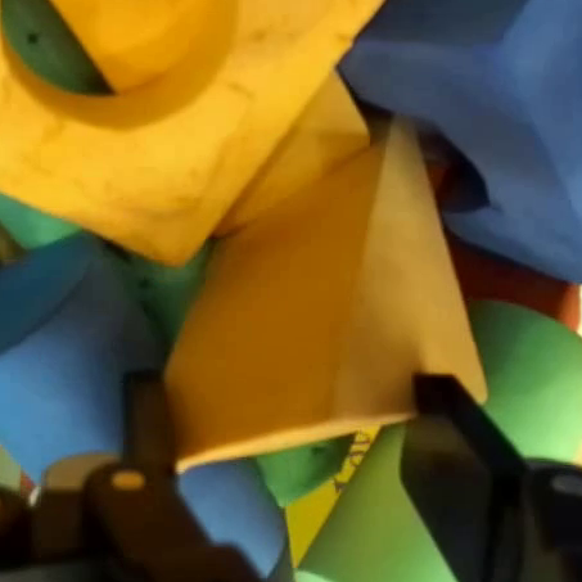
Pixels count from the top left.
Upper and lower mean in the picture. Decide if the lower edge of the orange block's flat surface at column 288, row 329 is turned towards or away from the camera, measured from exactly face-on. towards
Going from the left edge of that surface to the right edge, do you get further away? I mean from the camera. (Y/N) N
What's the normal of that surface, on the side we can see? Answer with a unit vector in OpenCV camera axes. [-0.44, -0.68, -0.59]
